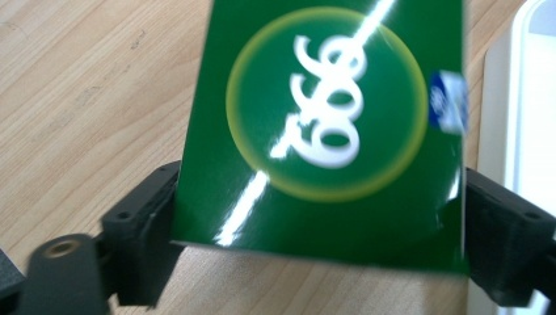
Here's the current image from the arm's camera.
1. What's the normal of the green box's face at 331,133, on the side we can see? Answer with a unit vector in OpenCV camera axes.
x=-0.04, y=-0.12, z=-0.99
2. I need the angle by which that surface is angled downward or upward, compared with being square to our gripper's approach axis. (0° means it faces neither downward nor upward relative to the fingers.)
up by 25 degrees
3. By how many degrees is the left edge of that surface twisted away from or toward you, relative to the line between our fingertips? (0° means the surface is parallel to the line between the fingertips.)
away by 2 degrees
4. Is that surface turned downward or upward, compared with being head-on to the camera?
up
